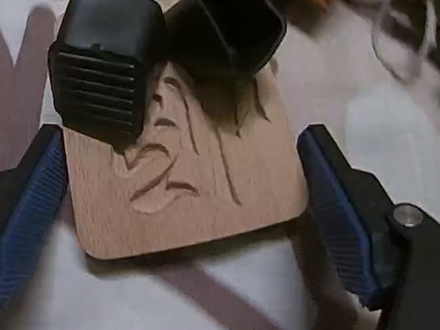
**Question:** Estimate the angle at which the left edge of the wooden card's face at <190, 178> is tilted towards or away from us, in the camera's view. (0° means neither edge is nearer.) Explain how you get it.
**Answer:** Normal (right, down, forward): x=0.18, y=-0.22, z=-0.96
Result: 7° towards

